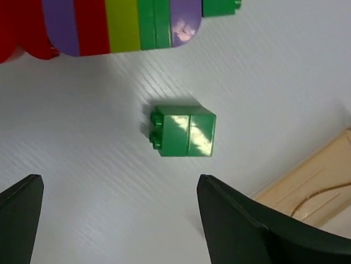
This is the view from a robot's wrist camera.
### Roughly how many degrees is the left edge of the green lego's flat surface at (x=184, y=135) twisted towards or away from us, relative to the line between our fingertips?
Towards by 2°

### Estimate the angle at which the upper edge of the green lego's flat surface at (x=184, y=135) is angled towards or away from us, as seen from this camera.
Towards by 17°

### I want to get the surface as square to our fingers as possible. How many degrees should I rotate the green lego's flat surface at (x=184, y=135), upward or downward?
Turn it down by 32°

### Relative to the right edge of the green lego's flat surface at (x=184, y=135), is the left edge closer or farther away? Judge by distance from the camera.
Closer

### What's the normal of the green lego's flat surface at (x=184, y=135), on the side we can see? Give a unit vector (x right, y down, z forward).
(0.20, 0.28, -0.94)

